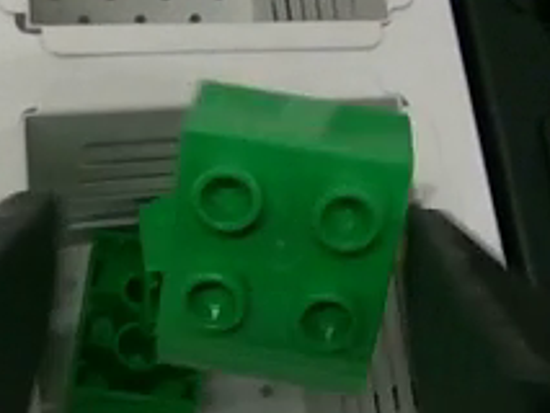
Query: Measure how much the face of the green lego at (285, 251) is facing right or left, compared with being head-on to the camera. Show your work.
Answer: Normal (right, down, forward): x=-0.14, y=0.21, z=-0.97
Result: 8° left
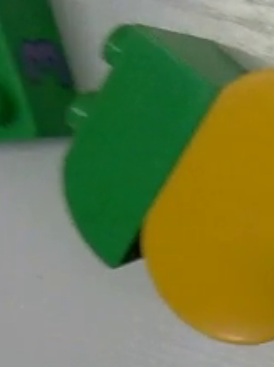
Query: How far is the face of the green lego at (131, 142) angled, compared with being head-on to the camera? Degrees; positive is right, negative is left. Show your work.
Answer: Normal (right, down, forward): x=-0.53, y=0.11, z=-0.84
Result: -32
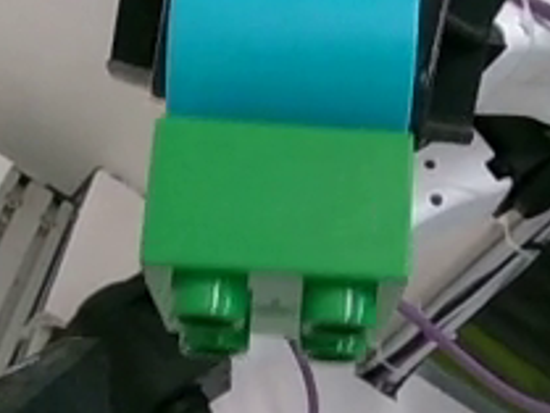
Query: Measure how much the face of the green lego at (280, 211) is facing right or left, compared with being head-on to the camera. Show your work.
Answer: Normal (right, down, forward): x=-0.05, y=-0.42, z=-0.91
Result: 3° left
